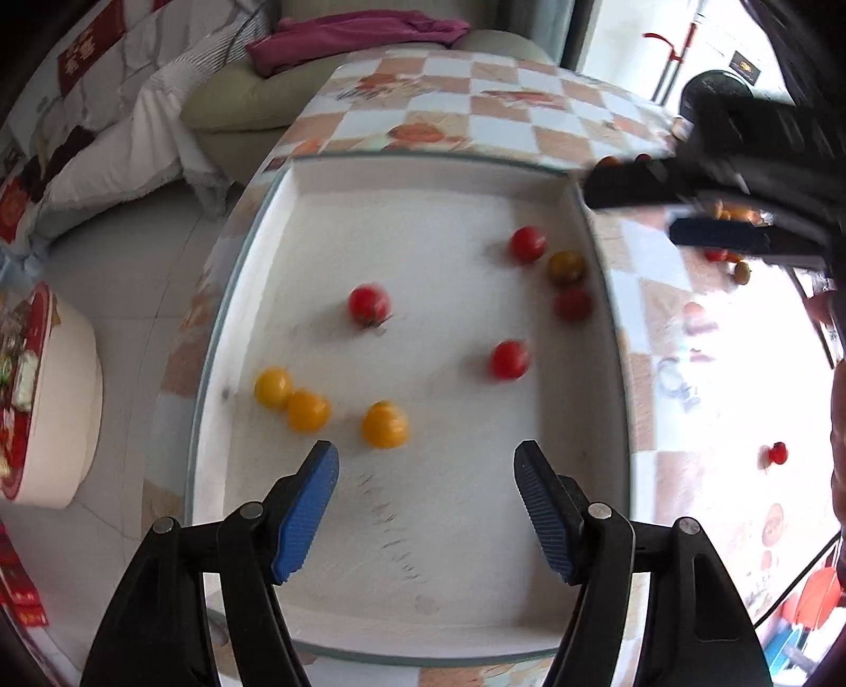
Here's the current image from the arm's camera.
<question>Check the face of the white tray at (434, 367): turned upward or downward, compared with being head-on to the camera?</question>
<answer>up</answer>
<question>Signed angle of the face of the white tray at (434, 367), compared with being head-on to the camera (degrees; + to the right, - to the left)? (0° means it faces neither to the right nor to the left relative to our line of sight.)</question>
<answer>2</answer>
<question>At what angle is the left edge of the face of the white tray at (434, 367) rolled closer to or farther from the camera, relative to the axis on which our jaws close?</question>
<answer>0°</answer>
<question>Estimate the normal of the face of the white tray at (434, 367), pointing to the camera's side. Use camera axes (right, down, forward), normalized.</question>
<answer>[0.00, -0.39, -0.92]</answer>
